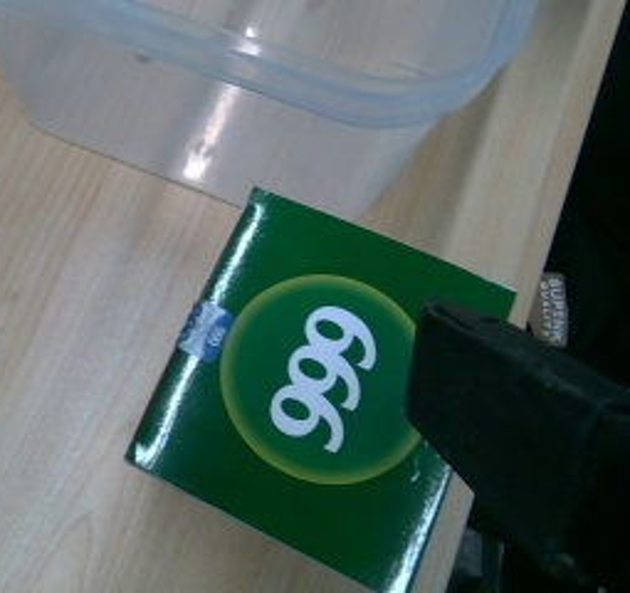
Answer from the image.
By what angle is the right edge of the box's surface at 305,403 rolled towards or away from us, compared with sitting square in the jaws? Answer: towards us by 6 degrees
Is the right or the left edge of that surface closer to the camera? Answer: the left edge
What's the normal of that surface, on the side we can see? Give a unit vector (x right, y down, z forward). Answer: [0.21, -0.25, -0.94]
